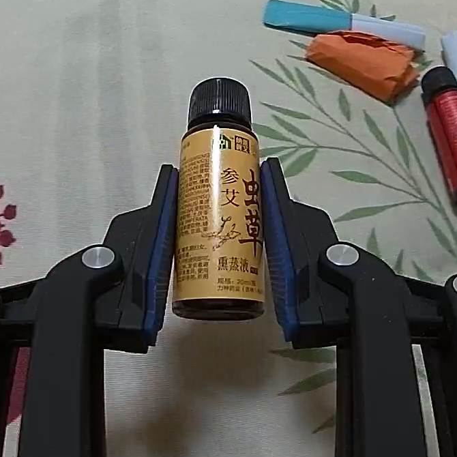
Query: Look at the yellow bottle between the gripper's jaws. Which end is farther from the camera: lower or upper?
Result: The upper end
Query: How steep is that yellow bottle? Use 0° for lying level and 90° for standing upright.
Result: 3°
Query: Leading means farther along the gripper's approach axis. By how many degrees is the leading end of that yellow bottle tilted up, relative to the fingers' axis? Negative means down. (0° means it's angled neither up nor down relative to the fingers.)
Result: 33
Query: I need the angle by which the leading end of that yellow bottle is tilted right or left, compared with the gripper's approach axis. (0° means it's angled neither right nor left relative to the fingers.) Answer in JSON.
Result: {"direction": "left", "degrees": 2}
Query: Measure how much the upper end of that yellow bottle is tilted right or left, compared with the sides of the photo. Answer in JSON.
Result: {"direction": "left", "degrees": 2}
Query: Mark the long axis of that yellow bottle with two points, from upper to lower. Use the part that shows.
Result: (214, 78) and (221, 321)
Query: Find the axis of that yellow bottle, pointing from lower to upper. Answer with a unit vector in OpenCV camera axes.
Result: x=-0.04, y=-0.94, z=0.35
